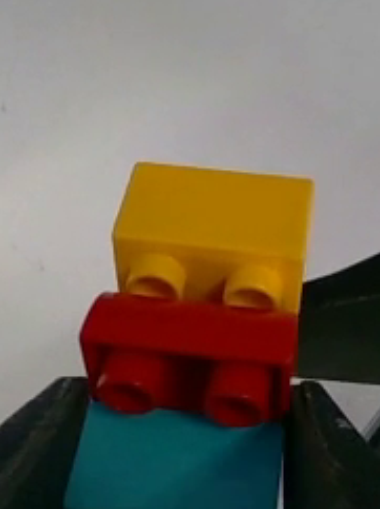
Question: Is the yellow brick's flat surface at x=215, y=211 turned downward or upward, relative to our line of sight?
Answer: Upward.

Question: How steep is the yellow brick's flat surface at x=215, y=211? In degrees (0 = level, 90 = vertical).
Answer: 60 degrees.

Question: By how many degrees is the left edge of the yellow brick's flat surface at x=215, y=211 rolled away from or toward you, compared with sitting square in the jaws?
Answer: 0 degrees.

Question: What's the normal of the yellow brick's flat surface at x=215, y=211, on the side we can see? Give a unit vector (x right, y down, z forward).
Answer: [-0.02, -0.64, -0.76]

